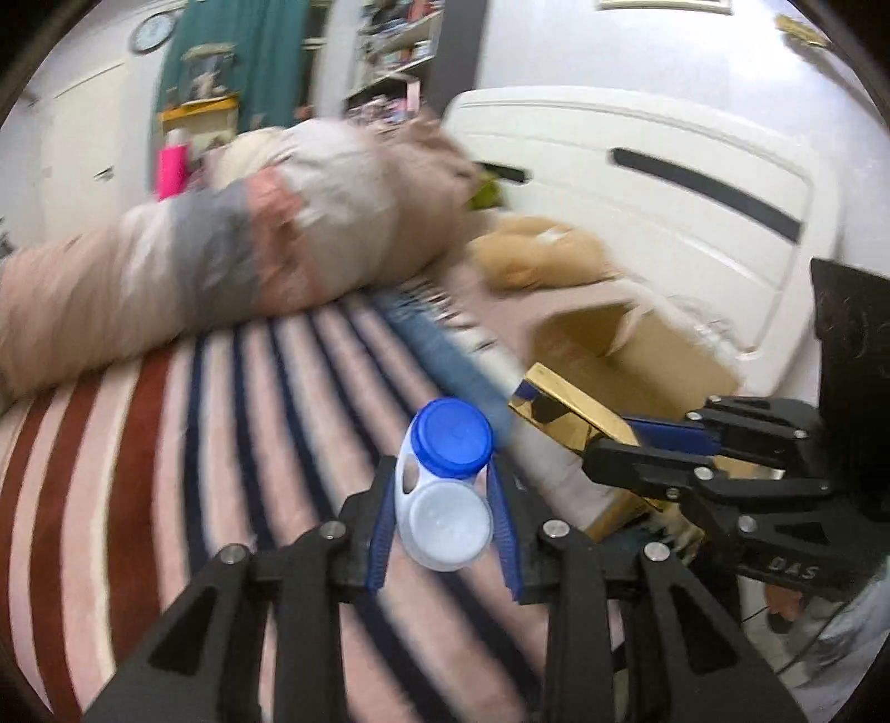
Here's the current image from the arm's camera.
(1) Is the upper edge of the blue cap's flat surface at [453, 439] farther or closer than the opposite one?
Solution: Farther.
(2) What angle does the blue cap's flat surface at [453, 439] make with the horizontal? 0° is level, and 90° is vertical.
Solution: 17 deg.
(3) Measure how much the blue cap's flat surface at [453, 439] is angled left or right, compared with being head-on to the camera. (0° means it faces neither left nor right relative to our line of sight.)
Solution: 16 deg right.
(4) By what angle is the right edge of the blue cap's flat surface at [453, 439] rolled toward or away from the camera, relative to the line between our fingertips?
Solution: 12 deg away.
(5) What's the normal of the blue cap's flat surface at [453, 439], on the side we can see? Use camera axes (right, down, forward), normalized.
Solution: [0.23, -0.63, -0.74]
